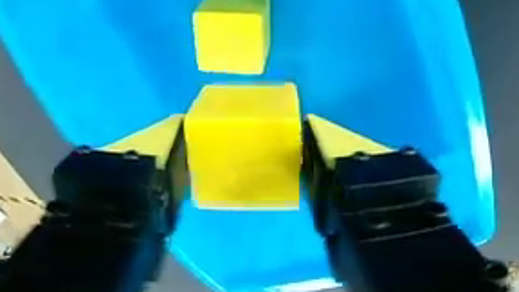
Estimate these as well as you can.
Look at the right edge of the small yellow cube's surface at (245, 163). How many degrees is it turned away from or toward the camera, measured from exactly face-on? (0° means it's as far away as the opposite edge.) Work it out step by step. Normal (right, down, forward): (-0.03, 0.46, -0.89)
Result: Toward by 4 degrees
